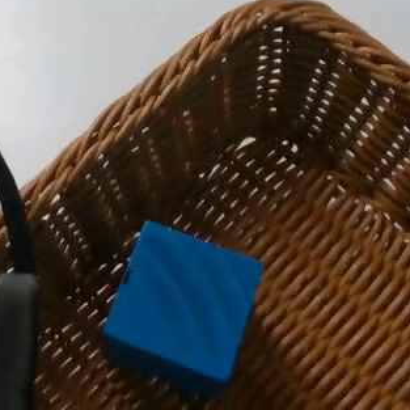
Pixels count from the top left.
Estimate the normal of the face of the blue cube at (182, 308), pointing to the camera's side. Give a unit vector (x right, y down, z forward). (0.04, -0.38, -0.92)
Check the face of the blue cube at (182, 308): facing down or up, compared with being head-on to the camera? up
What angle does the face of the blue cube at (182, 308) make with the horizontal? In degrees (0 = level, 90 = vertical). 3°
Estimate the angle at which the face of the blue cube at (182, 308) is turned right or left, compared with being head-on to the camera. right by 1°
